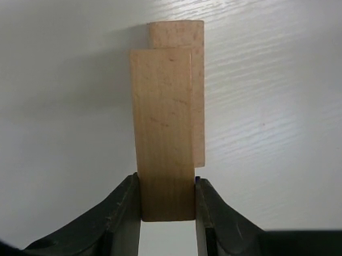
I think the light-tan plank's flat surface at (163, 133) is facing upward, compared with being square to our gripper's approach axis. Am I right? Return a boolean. True
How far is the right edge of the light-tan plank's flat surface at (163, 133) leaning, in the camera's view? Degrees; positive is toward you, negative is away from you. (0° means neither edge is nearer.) 3
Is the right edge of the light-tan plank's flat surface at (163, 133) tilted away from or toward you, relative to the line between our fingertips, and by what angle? 0 degrees.
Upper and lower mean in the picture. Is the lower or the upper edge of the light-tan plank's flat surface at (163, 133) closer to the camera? Upper.
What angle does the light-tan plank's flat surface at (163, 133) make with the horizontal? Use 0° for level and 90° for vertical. 10 degrees.
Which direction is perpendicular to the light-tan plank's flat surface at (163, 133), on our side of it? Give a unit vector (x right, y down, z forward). x=-0.03, y=0.21, z=-0.98
